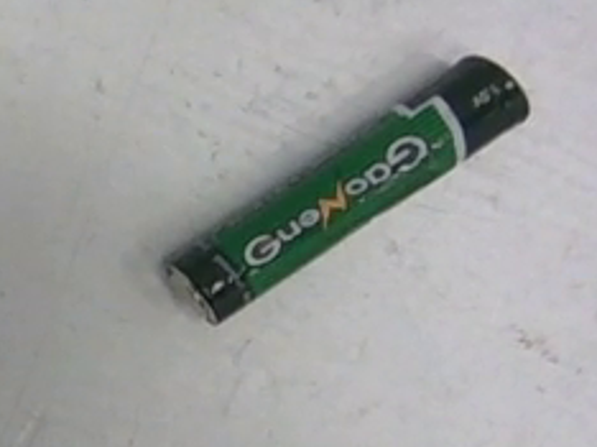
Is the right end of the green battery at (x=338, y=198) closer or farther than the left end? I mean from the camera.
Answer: farther
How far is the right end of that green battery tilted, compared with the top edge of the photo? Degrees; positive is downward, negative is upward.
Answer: -34
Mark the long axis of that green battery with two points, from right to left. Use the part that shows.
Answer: (x=515, y=78) and (x=185, y=302)
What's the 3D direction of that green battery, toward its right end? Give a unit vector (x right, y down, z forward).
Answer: [0.76, -0.58, 0.28]
